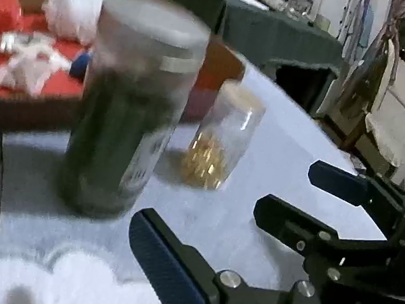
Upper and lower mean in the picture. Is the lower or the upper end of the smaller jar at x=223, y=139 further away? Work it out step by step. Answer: Ends: upper x=247, y=87; lower x=195, y=188
Axis, lower to upper (right, down, forward): [0.41, -0.76, -0.50]
Result: the lower end
